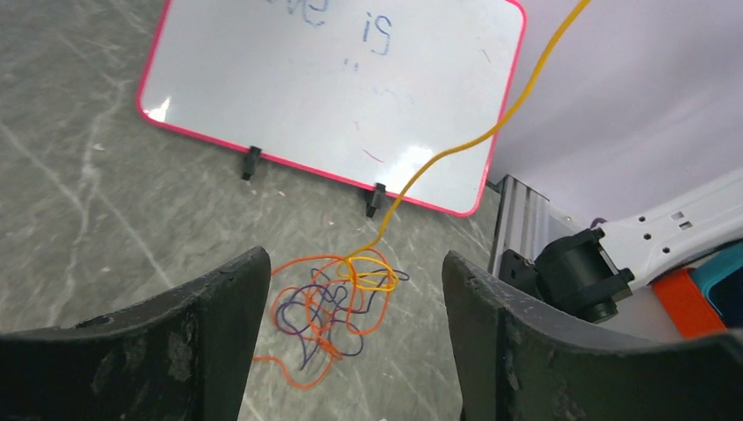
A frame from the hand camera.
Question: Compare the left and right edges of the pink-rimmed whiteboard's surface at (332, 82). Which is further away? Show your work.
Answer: Normal (right, down, forward): (0.23, 0.03, -0.97)
Result: right

